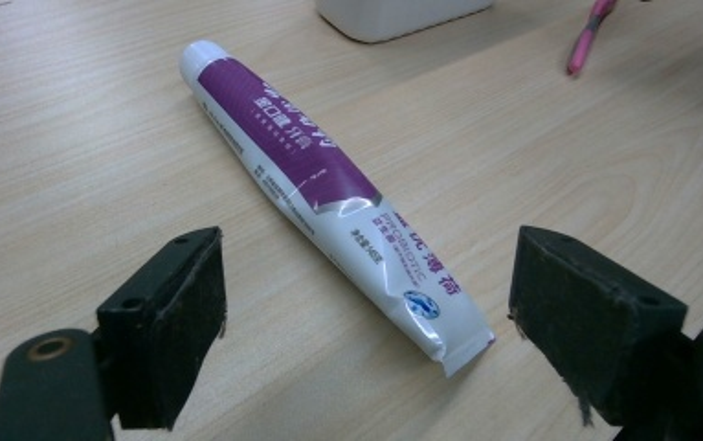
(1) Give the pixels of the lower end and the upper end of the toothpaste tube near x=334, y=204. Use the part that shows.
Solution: x=475, y=356 and x=188, y=48
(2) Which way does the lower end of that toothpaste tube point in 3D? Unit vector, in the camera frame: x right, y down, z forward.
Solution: x=0.62, y=0.66, z=-0.42
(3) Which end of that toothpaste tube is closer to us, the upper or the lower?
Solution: Lower
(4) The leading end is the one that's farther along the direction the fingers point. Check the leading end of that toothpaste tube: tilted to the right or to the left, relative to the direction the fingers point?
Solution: Left
